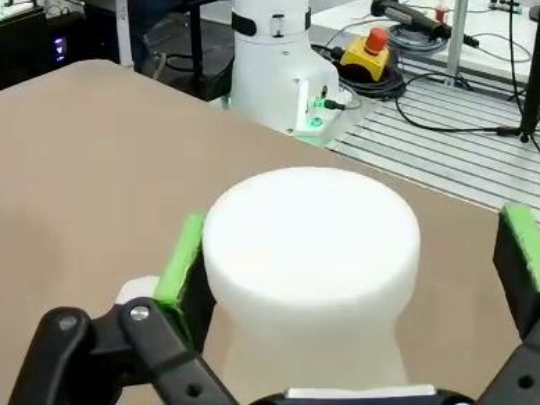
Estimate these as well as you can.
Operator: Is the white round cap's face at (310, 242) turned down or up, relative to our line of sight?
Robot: Up.
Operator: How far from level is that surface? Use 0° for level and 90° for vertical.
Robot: 1°.
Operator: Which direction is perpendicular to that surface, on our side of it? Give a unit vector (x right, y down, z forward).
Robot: x=-0.03, y=-0.79, z=-0.61
